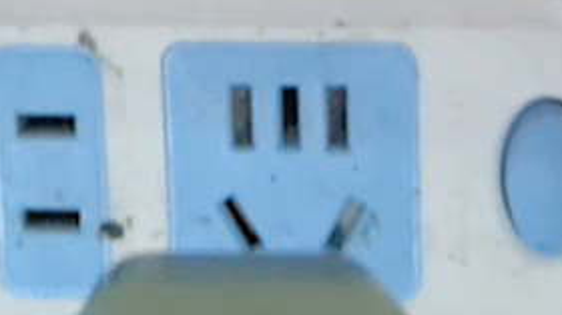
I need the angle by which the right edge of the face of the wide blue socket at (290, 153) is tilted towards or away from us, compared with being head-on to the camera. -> Towards us by 5 degrees.
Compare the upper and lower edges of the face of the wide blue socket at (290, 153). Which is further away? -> The lower edge.
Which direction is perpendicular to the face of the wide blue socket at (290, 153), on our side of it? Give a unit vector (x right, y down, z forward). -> [-0.09, 0.42, -0.90]
